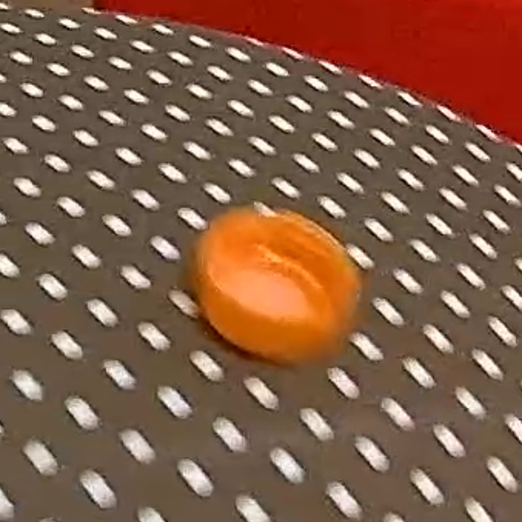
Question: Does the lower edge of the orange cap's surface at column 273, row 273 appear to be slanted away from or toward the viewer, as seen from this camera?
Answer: Toward the viewer

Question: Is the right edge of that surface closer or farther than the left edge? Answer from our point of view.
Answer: Farther

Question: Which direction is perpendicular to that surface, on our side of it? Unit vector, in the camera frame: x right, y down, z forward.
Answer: x=0.14, y=-0.62, z=-0.78

